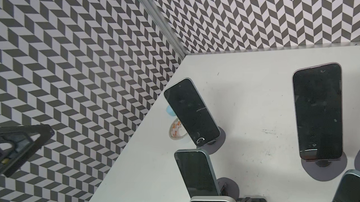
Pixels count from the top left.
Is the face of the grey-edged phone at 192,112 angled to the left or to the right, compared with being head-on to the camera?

left

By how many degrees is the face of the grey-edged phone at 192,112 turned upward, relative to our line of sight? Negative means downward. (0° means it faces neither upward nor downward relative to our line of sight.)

-17

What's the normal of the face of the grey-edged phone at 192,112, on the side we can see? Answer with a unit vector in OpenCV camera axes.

[-0.20, 0.24, -0.95]

